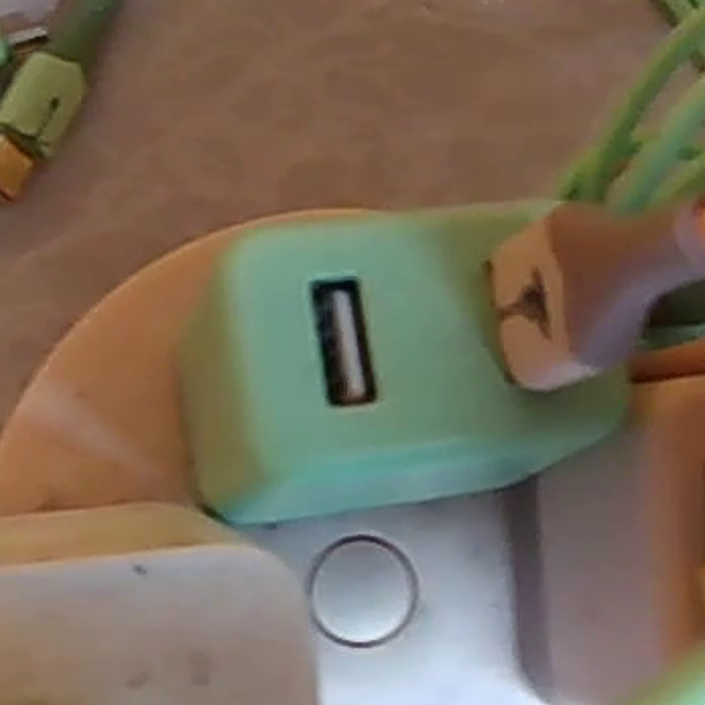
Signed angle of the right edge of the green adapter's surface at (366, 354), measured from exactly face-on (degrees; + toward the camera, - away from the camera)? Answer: -14
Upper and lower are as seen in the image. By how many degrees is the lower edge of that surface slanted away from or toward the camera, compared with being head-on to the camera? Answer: Toward by 4 degrees.
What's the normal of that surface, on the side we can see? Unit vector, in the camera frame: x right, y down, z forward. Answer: x=0.23, y=-0.07, z=-0.97
